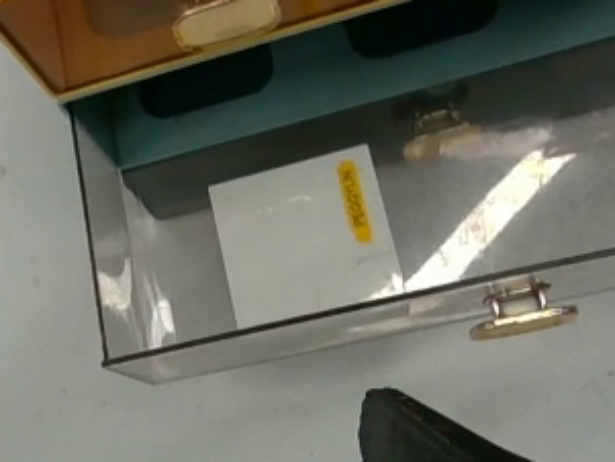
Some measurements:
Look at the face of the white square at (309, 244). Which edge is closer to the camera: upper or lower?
the lower edge
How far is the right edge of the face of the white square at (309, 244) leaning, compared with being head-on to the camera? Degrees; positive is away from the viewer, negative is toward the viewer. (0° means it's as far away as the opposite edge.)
-5
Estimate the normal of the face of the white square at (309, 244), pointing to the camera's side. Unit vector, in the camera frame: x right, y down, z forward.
[-0.08, -0.30, -0.95]
